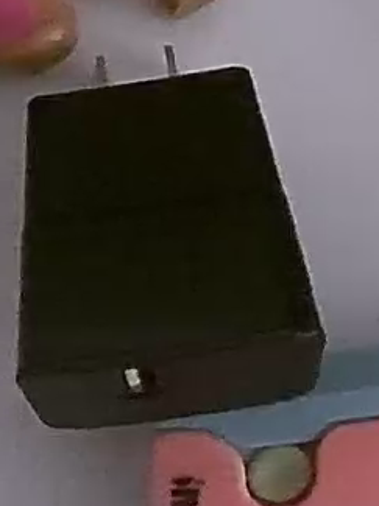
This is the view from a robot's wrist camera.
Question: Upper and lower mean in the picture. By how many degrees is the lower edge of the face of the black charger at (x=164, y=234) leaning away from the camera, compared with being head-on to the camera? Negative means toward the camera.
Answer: -29

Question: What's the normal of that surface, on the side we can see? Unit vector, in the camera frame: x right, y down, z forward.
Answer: (-0.08, -0.46, -0.88)

